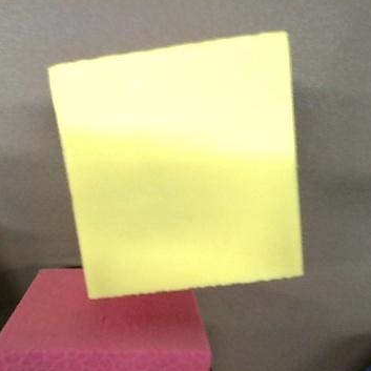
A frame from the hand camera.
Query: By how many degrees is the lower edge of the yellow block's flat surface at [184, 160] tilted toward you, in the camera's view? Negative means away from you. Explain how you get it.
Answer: Normal (right, down, forward): x=0.07, y=0.14, z=-0.99
Result: -5
